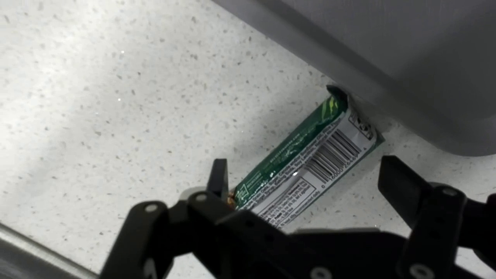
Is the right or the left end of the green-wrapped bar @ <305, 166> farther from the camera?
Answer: Left
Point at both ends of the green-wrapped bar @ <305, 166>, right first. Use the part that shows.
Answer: <367, 109> and <246, 220>
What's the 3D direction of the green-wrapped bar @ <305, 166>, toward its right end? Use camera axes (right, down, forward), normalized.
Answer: (0.68, -0.69, -0.25)
